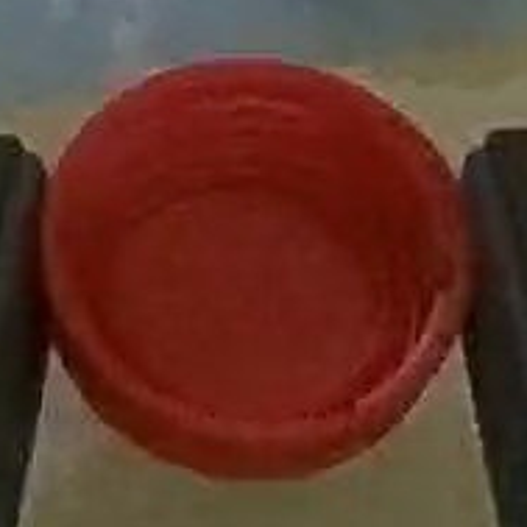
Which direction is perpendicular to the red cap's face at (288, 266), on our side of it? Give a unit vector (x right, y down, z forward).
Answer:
(-0.01, -0.35, -0.94)
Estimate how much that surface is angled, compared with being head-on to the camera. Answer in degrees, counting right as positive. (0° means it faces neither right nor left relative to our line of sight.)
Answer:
0
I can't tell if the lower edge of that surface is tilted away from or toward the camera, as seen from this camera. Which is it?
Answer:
Toward.
